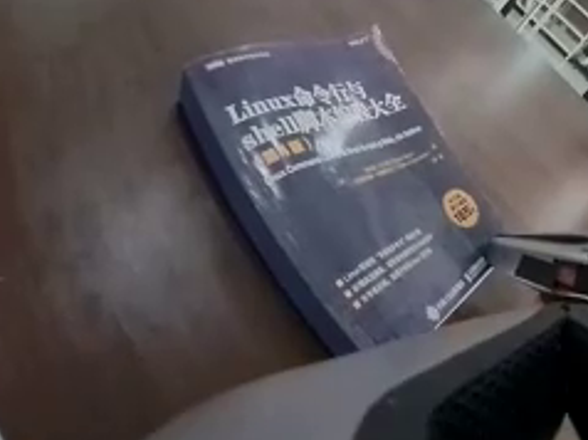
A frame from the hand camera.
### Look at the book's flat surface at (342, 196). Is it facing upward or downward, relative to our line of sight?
upward

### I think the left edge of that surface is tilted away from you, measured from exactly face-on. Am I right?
nope

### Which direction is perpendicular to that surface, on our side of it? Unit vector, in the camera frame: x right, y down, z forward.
(0.23, -0.41, -0.88)

